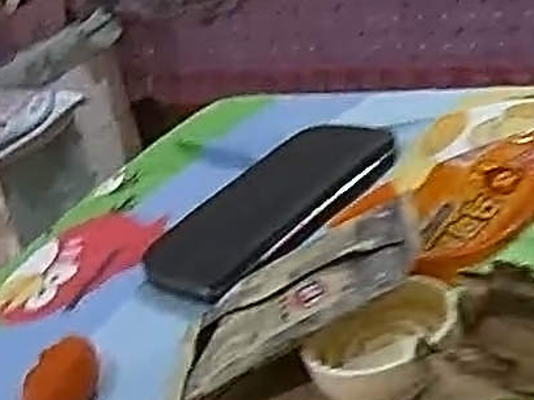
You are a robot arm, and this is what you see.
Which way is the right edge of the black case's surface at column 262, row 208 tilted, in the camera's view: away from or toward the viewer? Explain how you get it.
Normal (right, down, forward): [-0.32, -0.85, -0.42]
Result: toward the viewer
